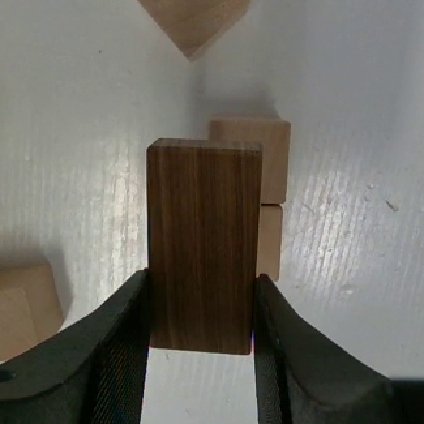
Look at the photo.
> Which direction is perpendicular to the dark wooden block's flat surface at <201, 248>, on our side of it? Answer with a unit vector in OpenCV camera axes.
(-0.12, 0.26, -0.96)
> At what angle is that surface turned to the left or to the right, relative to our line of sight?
Left by 8 degrees
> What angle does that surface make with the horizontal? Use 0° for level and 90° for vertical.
6 degrees
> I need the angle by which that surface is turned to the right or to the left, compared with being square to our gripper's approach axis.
Left by 6 degrees
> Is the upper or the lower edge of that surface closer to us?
Upper
